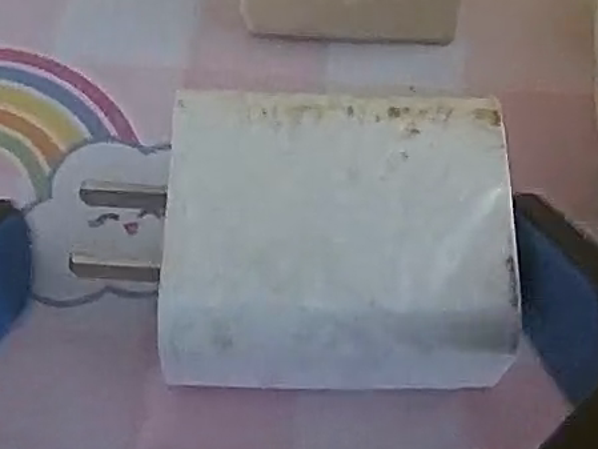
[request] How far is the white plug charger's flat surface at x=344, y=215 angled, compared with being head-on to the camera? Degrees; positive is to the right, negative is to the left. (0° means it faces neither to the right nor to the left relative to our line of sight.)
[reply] 4
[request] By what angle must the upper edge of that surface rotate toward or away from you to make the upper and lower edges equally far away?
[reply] turn it toward me by 25°
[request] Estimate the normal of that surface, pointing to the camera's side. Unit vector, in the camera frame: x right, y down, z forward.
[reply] (0.03, -0.42, -0.91)
